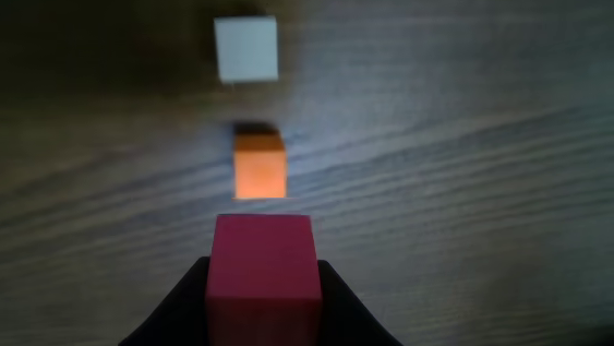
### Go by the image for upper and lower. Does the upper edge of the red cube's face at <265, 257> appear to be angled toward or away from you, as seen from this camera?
Away

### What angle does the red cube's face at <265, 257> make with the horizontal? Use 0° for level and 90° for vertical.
72 deg

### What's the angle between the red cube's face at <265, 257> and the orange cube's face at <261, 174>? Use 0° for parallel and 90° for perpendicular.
71 deg

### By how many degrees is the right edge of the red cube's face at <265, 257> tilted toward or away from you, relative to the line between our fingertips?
5 deg away

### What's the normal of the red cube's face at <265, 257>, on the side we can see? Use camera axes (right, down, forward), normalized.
x=0.14, y=-0.73, z=-0.66

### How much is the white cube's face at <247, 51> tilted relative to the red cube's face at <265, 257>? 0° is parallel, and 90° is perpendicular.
74 deg

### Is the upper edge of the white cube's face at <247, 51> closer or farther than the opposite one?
Closer

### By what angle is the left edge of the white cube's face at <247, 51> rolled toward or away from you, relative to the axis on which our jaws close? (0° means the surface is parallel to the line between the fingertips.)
6 deg toward

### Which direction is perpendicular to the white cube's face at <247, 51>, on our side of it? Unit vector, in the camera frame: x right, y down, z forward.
x=0.16, y=0.46, z=-0.88

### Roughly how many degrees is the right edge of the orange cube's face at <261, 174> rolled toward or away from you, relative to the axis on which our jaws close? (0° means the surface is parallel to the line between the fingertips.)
6 deg away

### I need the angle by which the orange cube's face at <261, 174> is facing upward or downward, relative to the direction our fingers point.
6 deg up

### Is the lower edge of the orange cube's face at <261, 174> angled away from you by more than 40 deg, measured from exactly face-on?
No

